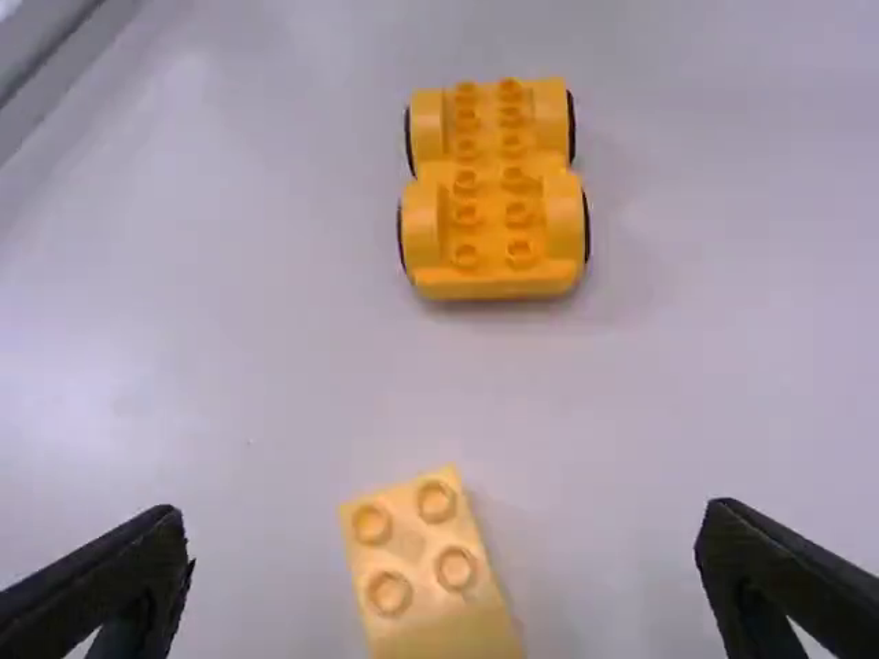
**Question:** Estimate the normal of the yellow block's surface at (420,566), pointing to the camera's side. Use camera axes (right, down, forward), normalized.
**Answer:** [-0.05, -0.55, -0.83]

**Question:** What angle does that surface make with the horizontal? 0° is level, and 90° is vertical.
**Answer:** 6 deg.

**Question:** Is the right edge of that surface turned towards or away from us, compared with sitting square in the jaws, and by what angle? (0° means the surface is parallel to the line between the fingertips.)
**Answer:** 2 deg towards.

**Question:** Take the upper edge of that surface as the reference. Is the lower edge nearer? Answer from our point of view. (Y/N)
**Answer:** Y

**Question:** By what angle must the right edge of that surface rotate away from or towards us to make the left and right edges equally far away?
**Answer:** Turn it 5 deg away from us.

